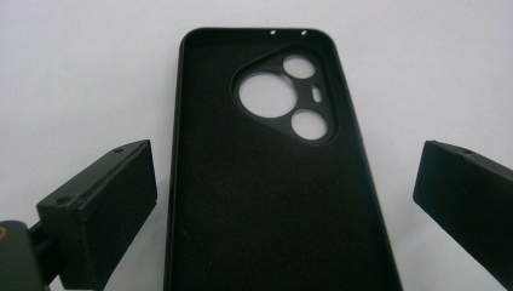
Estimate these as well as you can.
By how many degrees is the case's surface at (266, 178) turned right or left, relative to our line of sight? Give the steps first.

Normal (right, down, forward): x=0.09, y=-0.45, z=-0.89
Result: 8 degrees right

